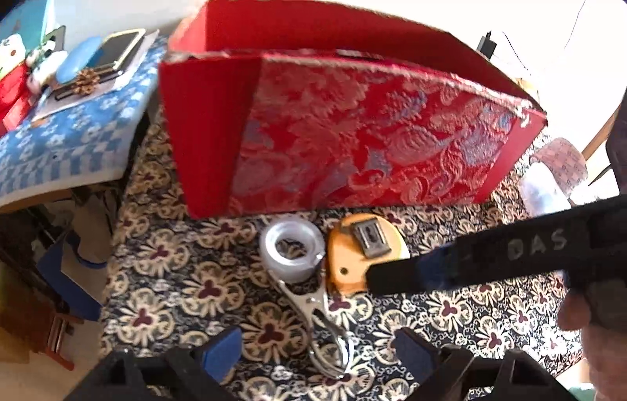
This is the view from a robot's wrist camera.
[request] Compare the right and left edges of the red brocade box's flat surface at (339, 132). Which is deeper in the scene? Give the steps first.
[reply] Normal (right, down, forward): x=0.19, y=0.77, z=-0.61
Result: right
